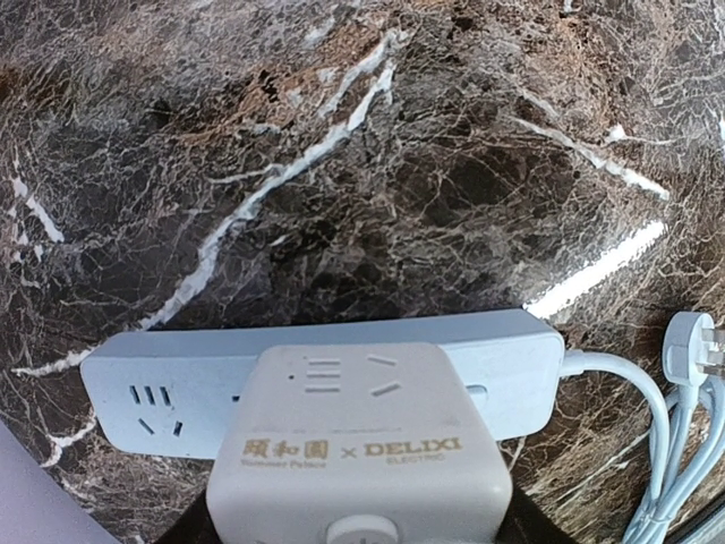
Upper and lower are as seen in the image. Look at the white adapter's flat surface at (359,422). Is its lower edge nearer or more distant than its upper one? nearer
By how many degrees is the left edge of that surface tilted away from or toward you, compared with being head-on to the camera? 0 degrees
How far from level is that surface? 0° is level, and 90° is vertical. 89 degrees
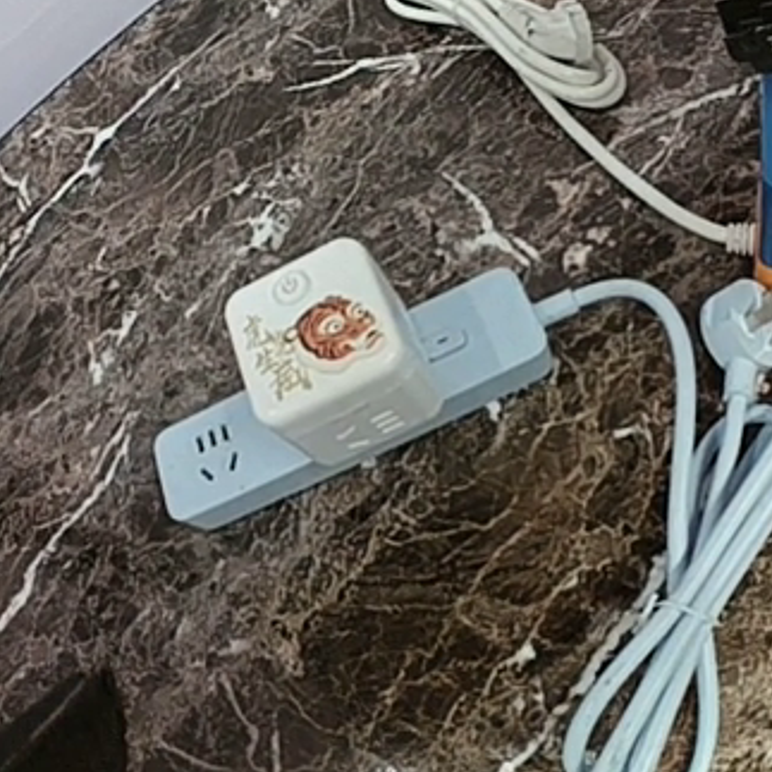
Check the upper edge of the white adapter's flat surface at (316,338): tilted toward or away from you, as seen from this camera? away
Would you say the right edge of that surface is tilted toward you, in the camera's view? yes
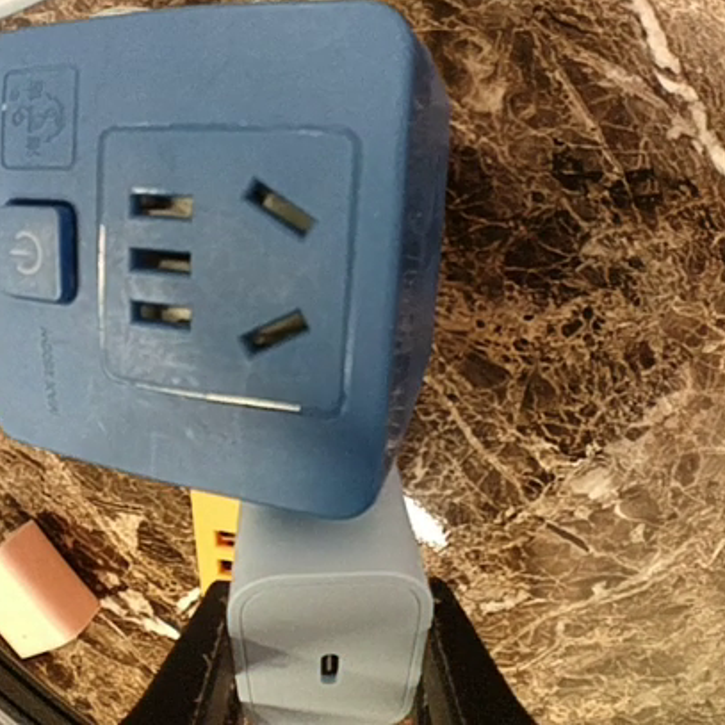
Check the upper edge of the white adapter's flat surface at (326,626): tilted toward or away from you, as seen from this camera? toward
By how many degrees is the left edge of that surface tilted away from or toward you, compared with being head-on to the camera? 1 degree toward
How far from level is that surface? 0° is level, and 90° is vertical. 13 degrees
